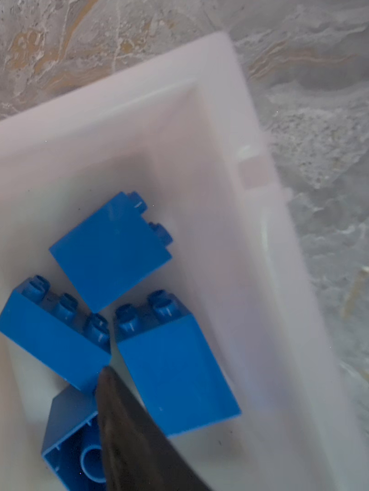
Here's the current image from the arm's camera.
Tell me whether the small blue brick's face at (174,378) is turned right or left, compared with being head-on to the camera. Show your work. Normal (right, down, forward): [0.25, 0.08, -0.96]
Result: Right
